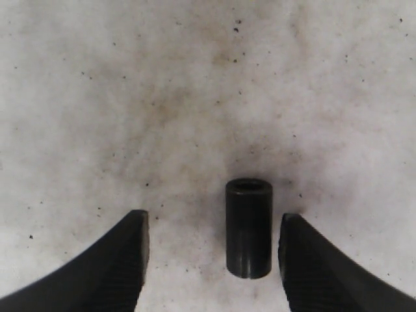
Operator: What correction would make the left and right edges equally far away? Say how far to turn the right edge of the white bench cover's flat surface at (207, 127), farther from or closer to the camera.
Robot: 0 degrees
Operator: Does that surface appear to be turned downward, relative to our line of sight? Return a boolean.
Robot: True
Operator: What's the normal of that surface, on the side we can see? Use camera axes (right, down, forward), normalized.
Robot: x=0.00, y=0.25, z=-0.97
